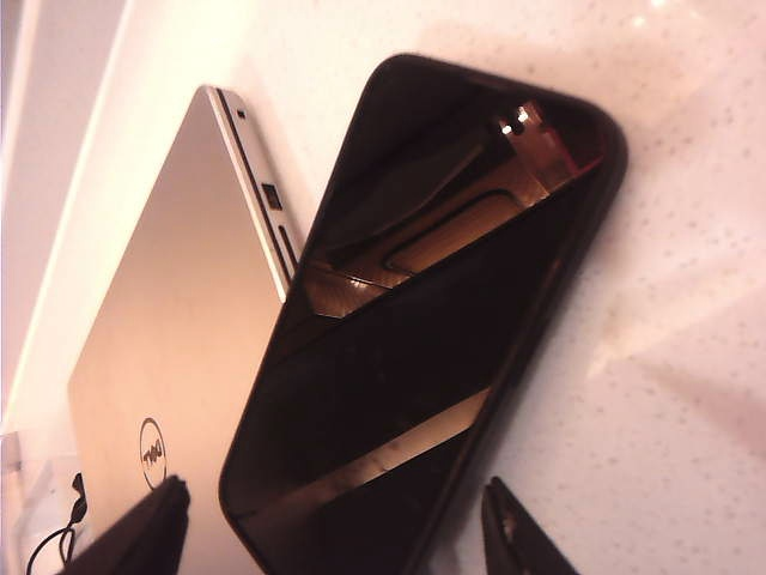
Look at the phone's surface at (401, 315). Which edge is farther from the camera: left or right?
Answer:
left
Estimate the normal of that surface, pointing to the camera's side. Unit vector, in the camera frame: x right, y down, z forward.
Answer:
x=-0.66, y=-0.05, z=-0.75
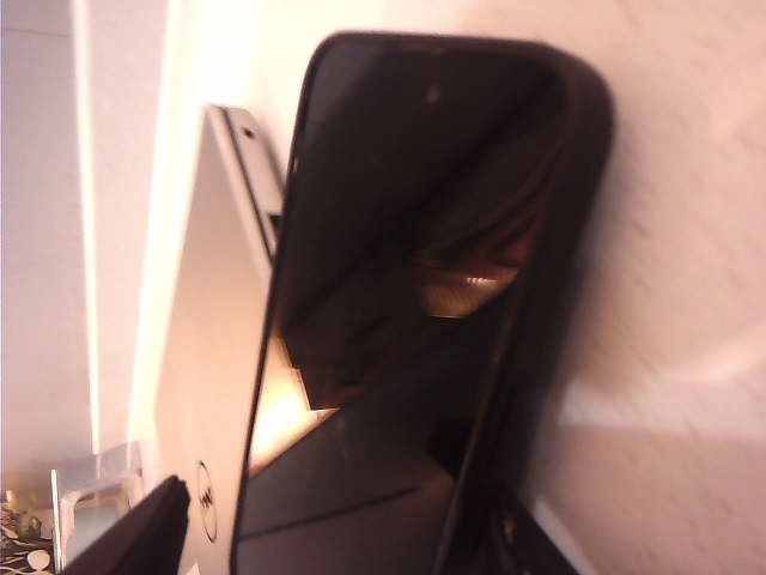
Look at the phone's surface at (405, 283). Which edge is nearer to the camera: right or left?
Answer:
right
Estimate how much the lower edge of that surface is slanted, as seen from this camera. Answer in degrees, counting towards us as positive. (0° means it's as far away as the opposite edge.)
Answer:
-5
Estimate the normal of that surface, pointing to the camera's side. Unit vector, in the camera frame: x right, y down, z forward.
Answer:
x=-0.80, y=0.06, z=-0.60
